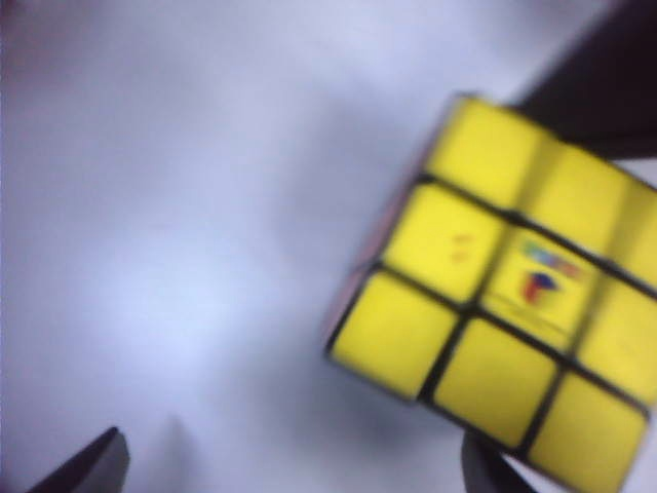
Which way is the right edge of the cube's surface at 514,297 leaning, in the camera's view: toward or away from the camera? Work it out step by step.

Normal (right, down, forward): [0.08, -0.21, -0.97]
Result: away

